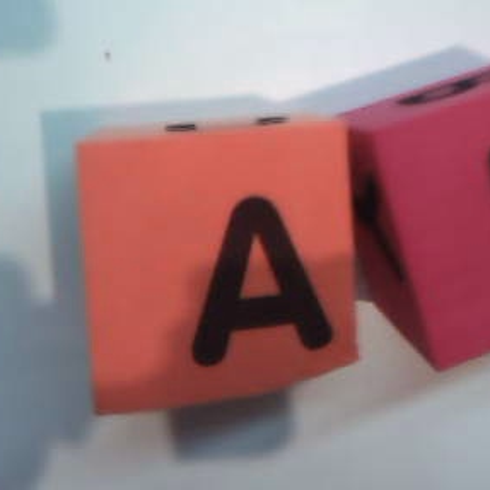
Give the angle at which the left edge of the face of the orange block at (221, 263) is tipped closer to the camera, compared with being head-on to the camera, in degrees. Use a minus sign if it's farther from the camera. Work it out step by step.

Normal (right, down, forward): x=0.09, y=0.23, z=-0.97
Result: 4

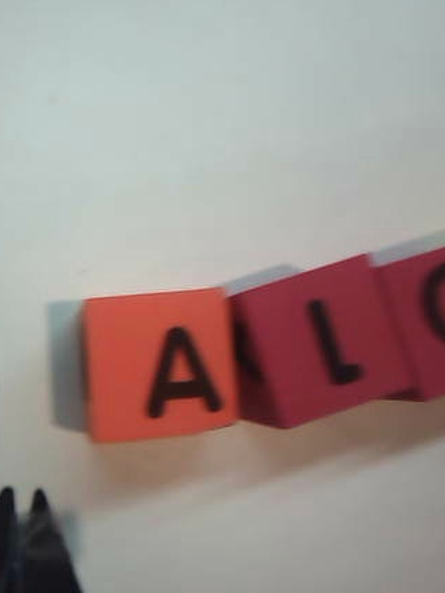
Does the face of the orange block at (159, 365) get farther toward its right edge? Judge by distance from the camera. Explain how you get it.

Normal (right, down, forward): x=0.26, y=-0.12, z=-0.96
Result: yes

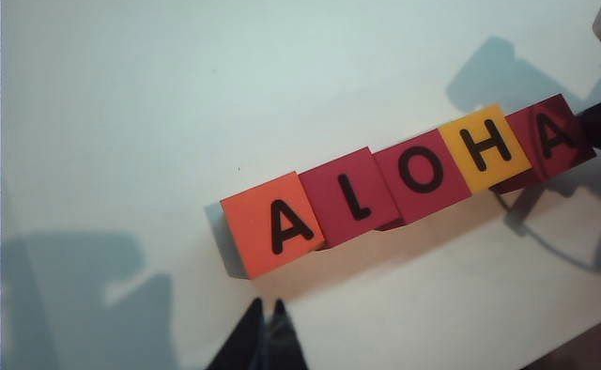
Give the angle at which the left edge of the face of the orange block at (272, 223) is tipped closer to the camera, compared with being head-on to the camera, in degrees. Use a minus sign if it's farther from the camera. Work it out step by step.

Normal (right, down, forward): x=0.10, y=-0.19, z=-0.98
Result: 2

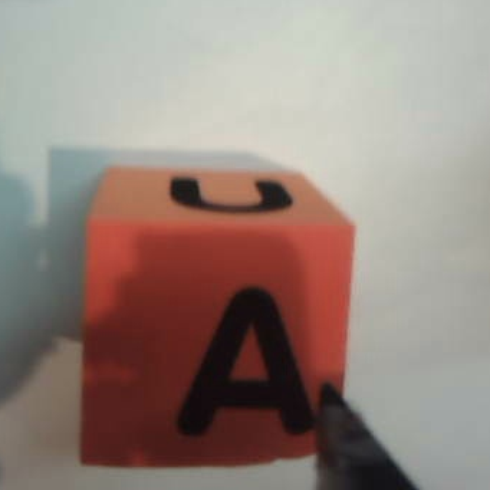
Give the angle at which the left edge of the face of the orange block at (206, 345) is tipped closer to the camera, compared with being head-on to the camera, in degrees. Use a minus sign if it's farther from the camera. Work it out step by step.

Normal (right, down, forward): x=0.12, y=0.29, z=-0.95
Result: 4

